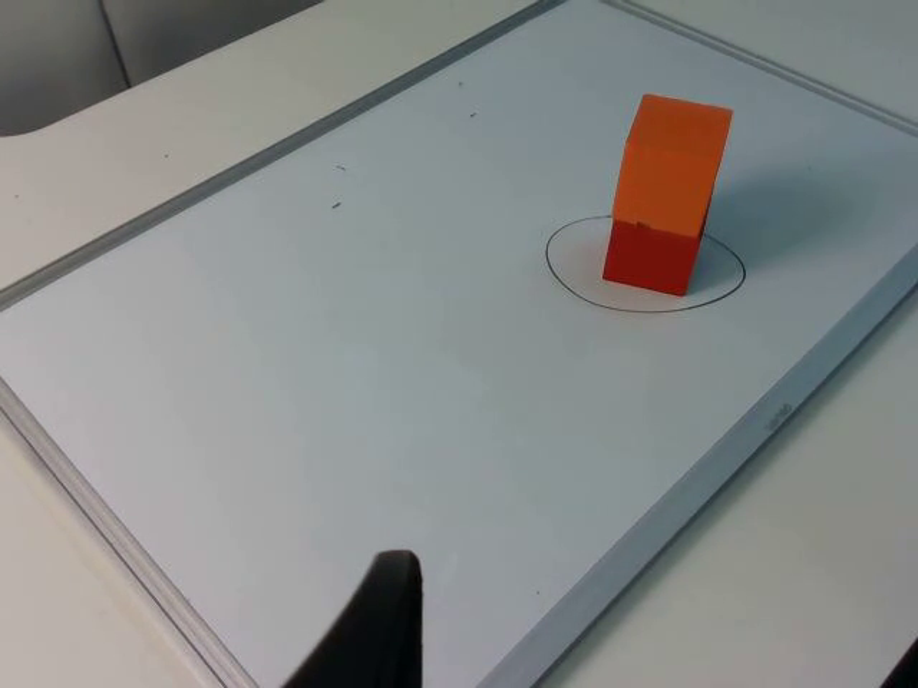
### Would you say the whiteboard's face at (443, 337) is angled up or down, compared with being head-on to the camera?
up

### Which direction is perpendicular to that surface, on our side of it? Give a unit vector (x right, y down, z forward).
[-0.04, -0.67, -0.74]

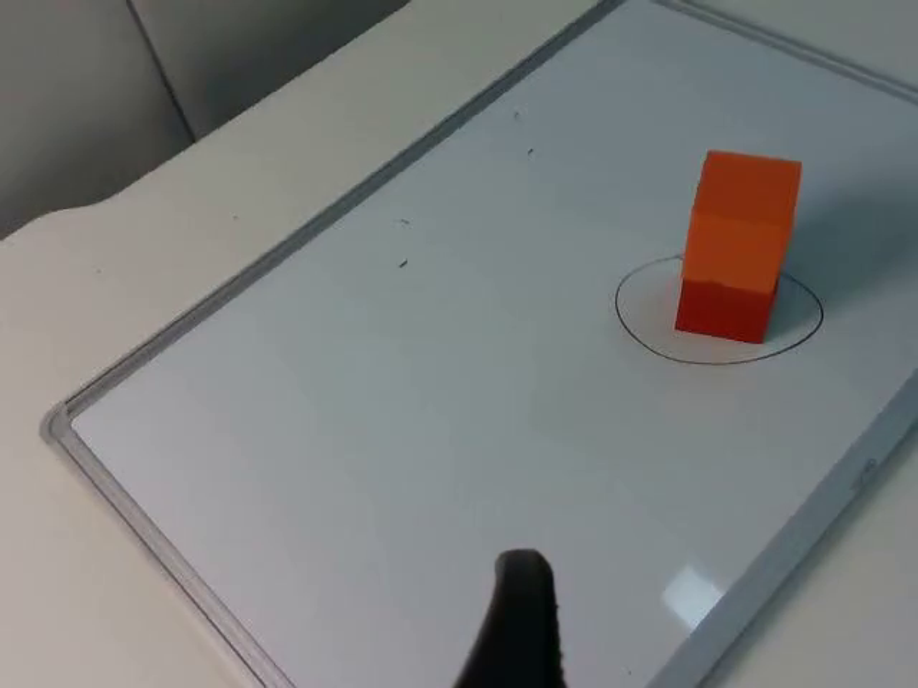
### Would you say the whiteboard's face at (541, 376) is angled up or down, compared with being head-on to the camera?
up

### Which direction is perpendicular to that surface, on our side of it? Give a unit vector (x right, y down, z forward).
[-0.14, -0.61, -0.78]

